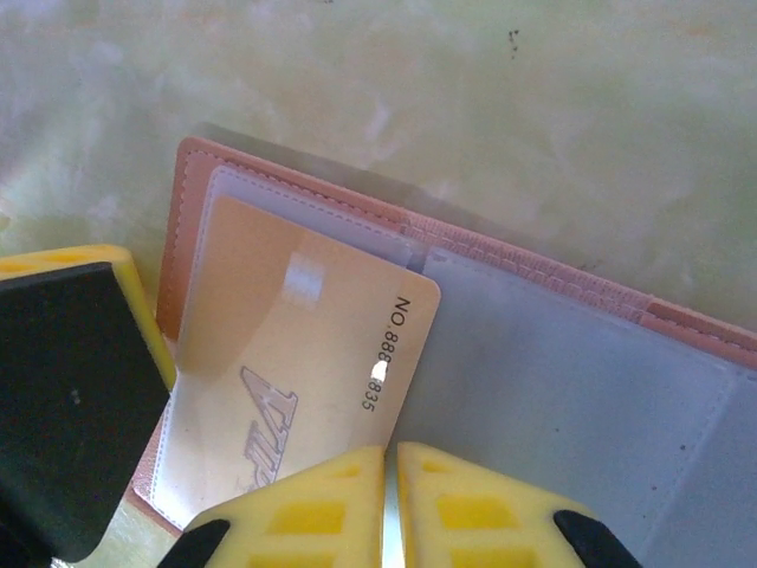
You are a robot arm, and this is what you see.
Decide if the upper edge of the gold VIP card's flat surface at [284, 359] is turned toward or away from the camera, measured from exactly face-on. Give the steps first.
Normal (right, down, forward): (-0.38, 0.13, -0.92)
Result: toward
